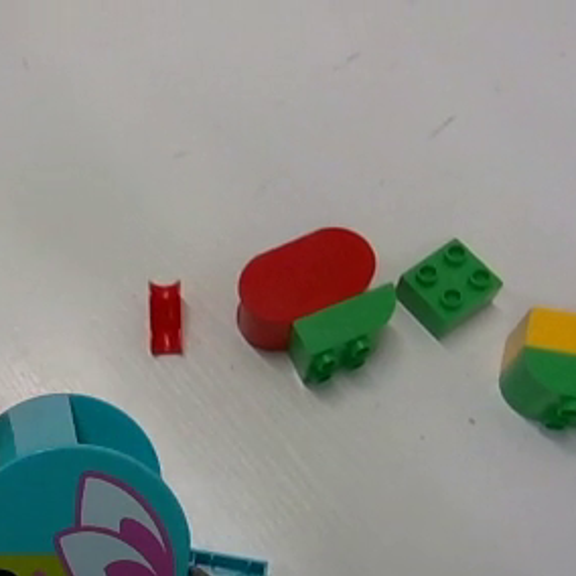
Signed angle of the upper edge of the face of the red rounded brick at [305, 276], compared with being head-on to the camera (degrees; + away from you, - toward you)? 29
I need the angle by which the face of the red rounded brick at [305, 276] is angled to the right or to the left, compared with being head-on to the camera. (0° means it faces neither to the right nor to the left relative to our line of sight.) 5 degrees to the right
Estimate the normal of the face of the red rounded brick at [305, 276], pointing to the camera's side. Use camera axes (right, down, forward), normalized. x=0.06, y=-0.48, z=-0.88
